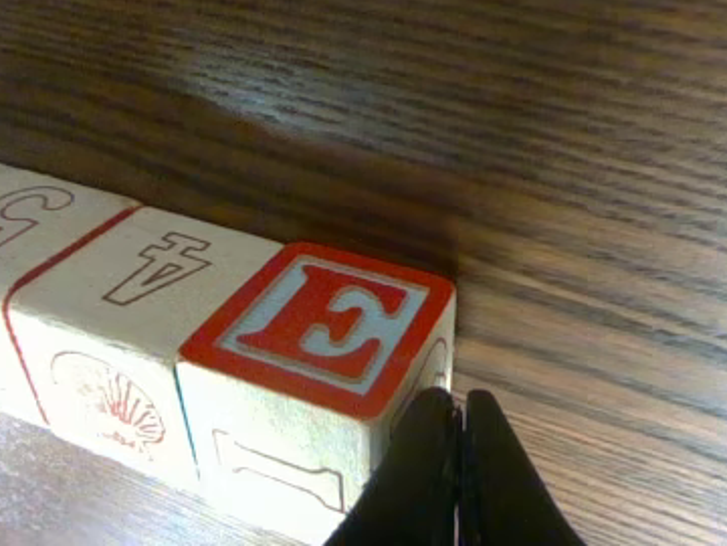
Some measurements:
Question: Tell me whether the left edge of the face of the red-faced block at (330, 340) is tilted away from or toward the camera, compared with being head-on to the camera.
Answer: Away.

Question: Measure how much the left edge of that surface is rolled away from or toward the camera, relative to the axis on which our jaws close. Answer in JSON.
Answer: {"direction": "toward", "degrees": 1}

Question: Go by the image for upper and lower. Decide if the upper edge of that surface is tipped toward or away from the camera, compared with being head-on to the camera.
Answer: Away.

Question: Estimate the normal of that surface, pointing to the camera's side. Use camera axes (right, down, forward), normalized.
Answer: (-0.07, -0.75, -0.66)

